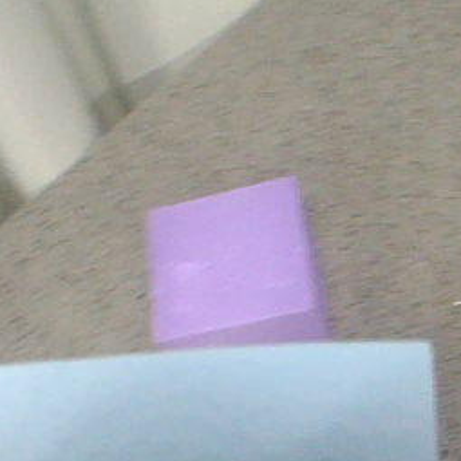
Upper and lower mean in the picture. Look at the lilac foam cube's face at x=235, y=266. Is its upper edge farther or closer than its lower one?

Farther.

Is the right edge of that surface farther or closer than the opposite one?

Closer.

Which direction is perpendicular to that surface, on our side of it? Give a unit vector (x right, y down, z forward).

x=-0.22, y=-0.56, z=-0.80

